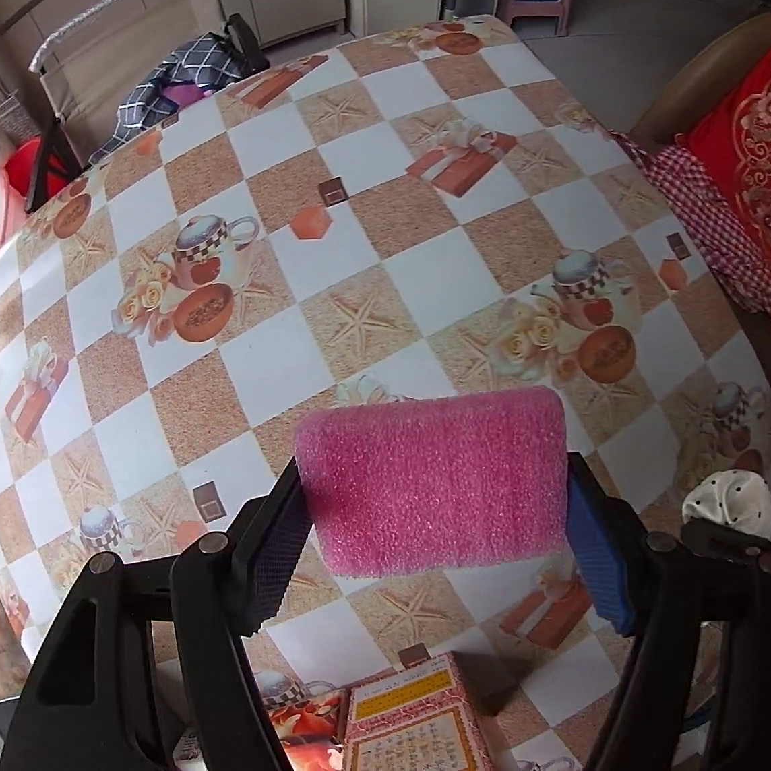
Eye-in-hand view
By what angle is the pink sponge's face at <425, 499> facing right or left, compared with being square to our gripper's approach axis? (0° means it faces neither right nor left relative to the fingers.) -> Right by 1°.
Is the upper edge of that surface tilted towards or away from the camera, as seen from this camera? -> Towards.
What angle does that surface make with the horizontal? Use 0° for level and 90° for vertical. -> 16°.
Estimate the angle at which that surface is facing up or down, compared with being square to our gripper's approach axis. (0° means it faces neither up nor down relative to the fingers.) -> Up by 13°.
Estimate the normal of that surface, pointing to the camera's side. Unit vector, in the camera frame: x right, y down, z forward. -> (-0.09, 0.12, -0.99)
